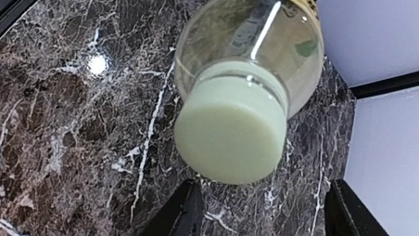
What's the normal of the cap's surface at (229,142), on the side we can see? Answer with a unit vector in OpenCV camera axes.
[-0.13, 0.54, -0.83]
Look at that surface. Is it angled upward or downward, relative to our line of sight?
downward
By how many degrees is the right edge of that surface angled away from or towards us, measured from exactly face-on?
5° towards us
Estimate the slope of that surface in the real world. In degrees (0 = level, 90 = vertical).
60°
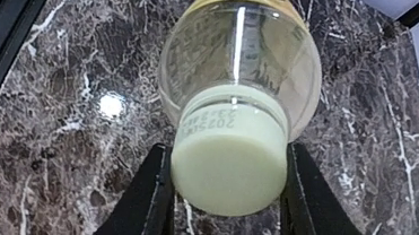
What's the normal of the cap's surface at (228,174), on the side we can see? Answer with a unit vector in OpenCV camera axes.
[-0.12, 0.49, -0.86]
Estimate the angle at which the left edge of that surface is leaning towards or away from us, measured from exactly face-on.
5° away from us
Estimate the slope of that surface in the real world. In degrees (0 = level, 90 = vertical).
59°
